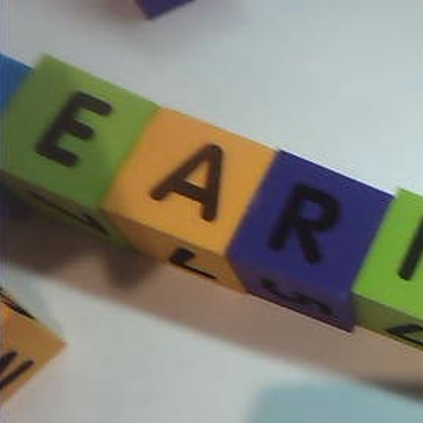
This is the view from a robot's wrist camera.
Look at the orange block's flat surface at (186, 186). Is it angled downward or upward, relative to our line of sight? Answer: Up.
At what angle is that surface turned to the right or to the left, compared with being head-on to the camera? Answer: Left by 14°.
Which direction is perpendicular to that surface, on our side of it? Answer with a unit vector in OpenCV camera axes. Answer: [-0.20, -0.37, -0.91]
